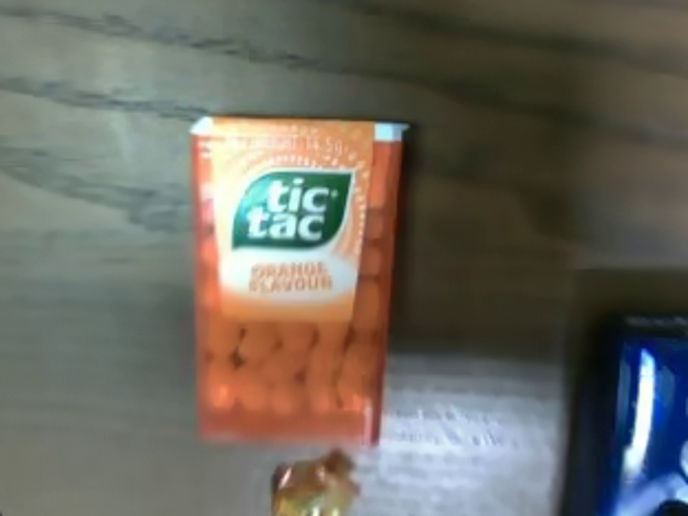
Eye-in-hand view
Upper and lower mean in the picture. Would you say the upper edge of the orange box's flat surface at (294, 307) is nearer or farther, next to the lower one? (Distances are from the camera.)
nearer
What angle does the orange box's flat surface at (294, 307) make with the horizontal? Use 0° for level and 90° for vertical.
4 deg
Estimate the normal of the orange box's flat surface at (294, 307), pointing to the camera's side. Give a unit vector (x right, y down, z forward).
[0.02, 0.25, -0.97]
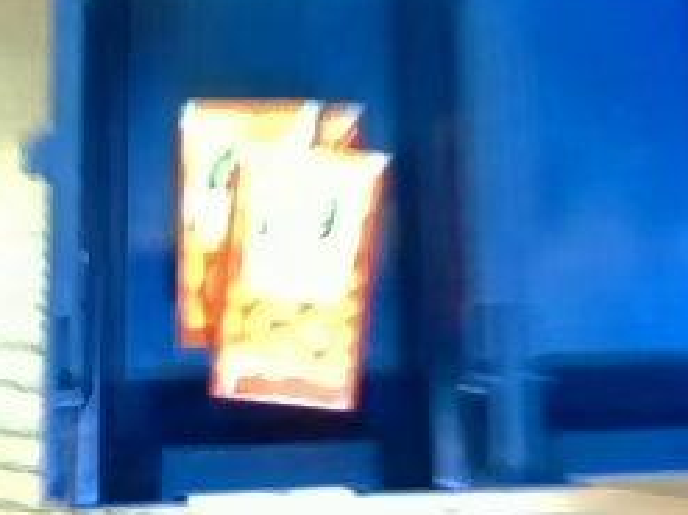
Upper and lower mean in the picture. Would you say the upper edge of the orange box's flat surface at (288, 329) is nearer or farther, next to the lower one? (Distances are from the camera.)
nearer
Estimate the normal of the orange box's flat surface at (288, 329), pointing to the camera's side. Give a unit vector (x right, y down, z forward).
[0.04, 0.34, -0.94]
